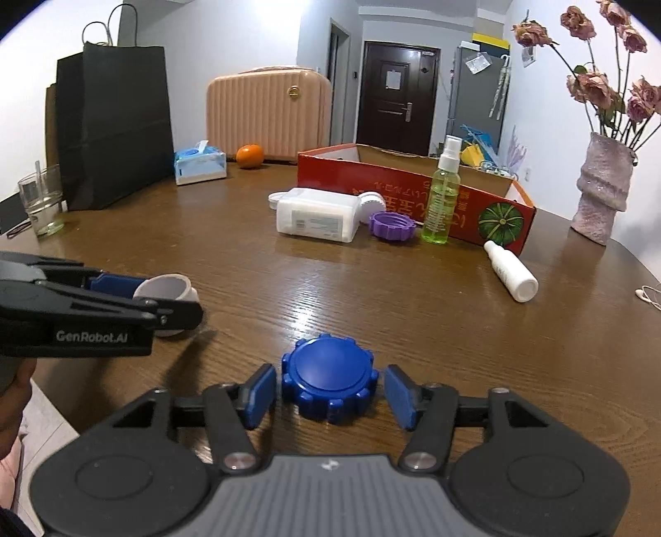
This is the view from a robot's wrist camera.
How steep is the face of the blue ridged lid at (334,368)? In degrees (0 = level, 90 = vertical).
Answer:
7°
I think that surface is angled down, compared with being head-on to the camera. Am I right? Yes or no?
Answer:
no
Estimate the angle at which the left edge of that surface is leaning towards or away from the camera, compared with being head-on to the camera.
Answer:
towards by 5°
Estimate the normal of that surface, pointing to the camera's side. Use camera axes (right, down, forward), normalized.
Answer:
[0.07, -0.80, -0.60]
